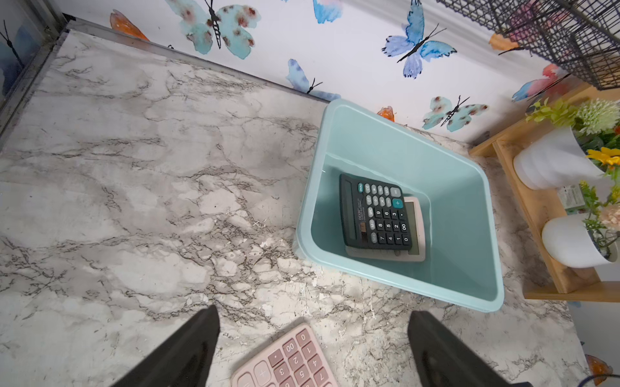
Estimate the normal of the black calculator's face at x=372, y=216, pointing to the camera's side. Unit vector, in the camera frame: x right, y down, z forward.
(0.32, -0.32, -0.89)
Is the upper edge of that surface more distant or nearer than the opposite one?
More distant
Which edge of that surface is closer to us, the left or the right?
The left edge
